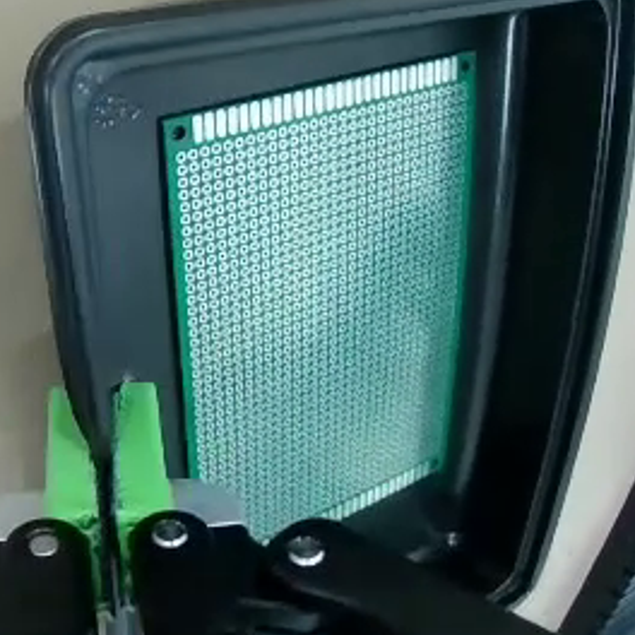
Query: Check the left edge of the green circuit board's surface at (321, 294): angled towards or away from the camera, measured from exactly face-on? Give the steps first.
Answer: Normal (right, down, forward): x=0.59, y=0.43, z=-0.69
Result: towards
